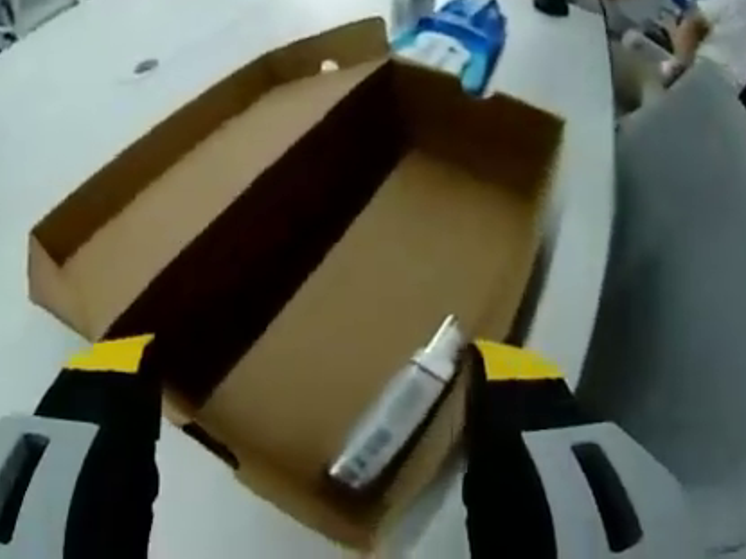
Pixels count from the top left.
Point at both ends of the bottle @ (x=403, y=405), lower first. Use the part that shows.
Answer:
(x=337, y=482) and (x=461, y=321)
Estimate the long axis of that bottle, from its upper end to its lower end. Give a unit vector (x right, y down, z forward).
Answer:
(-0.58, 0.69, -0.43)
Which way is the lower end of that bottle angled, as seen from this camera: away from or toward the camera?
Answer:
Toward
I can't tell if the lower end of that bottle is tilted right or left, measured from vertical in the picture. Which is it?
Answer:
Left
